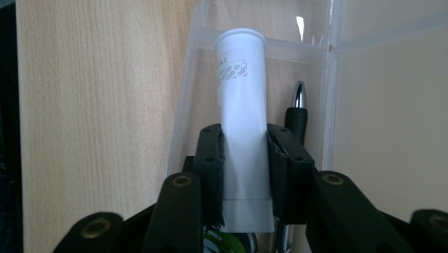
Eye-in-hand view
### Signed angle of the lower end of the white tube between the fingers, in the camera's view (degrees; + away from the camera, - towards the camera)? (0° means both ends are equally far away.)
-13

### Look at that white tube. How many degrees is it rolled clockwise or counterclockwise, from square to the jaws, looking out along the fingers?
counterclockwise by 1 degree

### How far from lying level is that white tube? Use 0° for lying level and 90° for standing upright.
4 degrees

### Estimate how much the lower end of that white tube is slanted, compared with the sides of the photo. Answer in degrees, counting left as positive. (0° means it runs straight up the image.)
-2

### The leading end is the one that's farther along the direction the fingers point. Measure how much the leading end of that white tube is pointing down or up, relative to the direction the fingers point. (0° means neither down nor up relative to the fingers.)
up by 60 degrees

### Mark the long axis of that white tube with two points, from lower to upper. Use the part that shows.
column 248, row 232 and column 241, row 28

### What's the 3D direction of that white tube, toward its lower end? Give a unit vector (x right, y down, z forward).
x=0.01, y=0.98, z=-0.20

